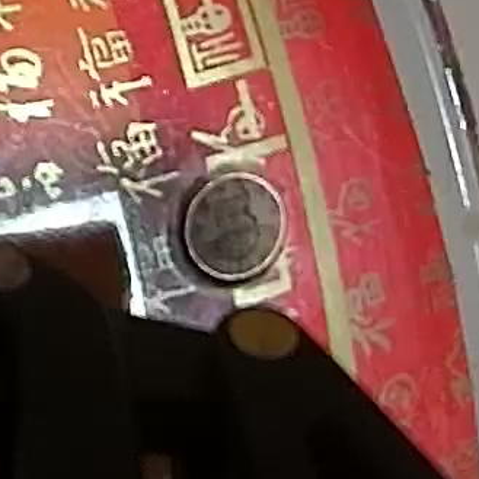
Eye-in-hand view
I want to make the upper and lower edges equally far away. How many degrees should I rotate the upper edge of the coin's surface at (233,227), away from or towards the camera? Turn it towards the camera by 2 degrees
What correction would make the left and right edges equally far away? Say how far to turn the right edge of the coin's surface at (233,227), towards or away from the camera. Turn it towards the camera by 17 degrees
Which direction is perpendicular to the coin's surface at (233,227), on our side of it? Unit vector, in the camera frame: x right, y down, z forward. [0.29, -0.03, -0.96]
